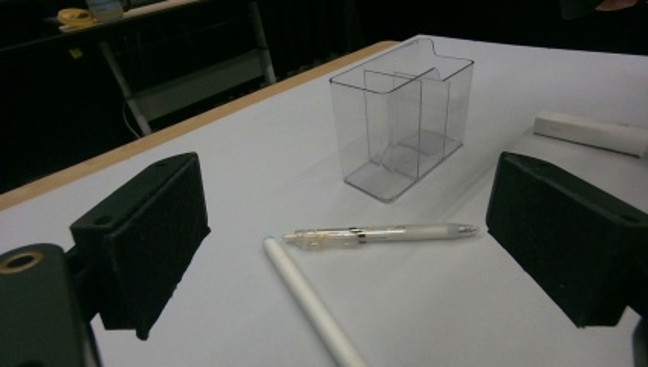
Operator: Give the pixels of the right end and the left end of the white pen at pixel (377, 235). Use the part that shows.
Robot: (477, 228) and (283, 241)
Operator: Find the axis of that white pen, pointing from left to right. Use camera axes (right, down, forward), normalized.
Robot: x=0.98, y=-0.09, z=-0.16
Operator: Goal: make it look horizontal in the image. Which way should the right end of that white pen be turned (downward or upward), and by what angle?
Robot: turn it down by 4°
